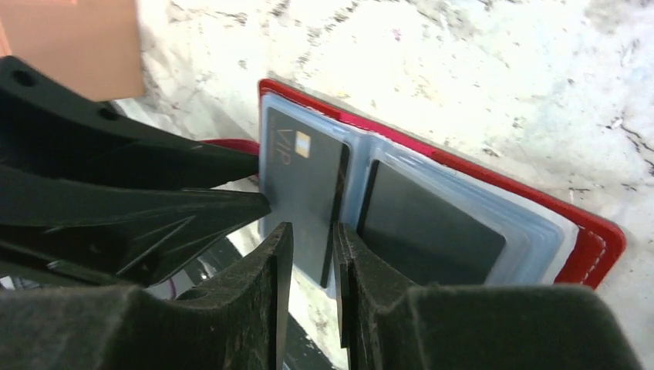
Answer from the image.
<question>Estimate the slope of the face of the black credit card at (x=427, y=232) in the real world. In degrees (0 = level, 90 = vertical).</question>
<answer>4 deg.</answer>
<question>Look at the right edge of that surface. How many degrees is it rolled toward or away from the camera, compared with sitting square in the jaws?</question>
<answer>Toward the camera by 47 deg.</answer>
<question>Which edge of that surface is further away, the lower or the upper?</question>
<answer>The lower edge.</answer>
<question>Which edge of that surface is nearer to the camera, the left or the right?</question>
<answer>The right edge.</answer>
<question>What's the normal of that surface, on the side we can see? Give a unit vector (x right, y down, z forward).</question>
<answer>x=-0.73, y=0.23, z=-0.65</answer>
